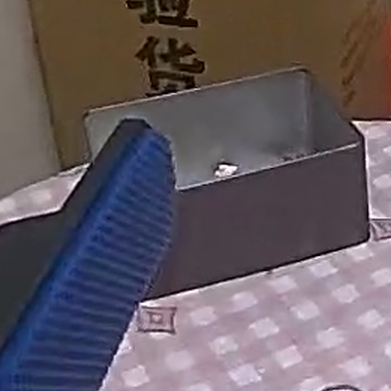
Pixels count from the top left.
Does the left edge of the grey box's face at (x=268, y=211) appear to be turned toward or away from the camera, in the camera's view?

toward the camera

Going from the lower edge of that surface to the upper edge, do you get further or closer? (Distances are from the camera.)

closer

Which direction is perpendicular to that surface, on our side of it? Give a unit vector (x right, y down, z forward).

x=0.23, y=0.56, z=-0.80

